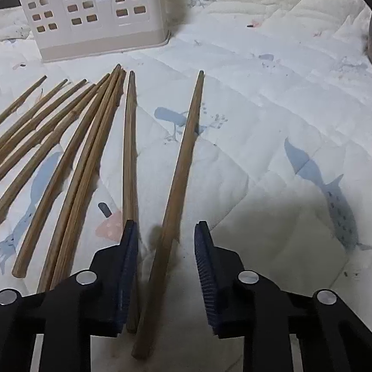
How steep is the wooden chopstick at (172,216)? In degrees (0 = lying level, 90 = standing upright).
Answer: 0 deg
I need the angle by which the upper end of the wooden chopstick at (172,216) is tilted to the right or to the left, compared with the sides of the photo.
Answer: 12 deg right
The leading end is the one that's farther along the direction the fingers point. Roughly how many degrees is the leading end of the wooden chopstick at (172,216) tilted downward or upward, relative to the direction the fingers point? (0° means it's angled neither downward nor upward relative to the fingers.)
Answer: 35 deg up
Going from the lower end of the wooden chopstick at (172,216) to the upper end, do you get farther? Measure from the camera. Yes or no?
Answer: yes
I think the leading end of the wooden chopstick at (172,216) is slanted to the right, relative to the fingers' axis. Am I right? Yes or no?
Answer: yes
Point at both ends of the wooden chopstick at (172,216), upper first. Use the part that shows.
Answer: (201,70) and (139,359)
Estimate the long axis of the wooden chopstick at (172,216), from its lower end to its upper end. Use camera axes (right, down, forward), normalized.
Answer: x=0.15, y=-0.80, z=0.58
